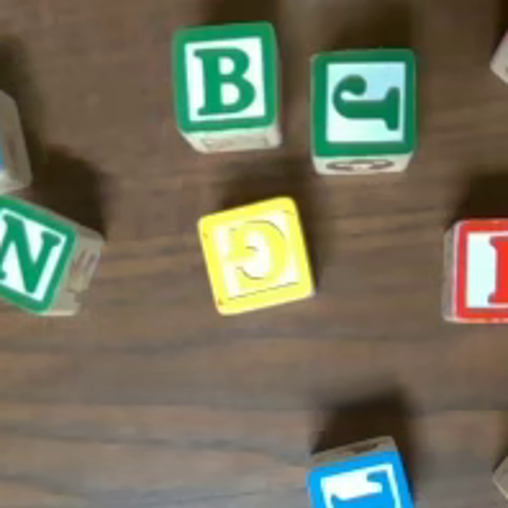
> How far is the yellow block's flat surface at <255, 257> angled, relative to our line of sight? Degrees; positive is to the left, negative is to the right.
6
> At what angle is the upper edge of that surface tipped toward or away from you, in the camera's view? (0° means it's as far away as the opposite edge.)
3 deg away from me
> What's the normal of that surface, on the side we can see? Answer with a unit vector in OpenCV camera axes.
[-0.10, -0.06, -0.99]
